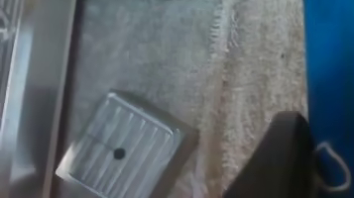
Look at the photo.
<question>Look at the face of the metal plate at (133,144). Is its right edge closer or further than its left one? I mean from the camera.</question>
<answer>closer</answer>
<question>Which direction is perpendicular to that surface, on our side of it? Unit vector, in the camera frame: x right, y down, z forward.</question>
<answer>[-0.30, -0.02, -0.96]</answer>
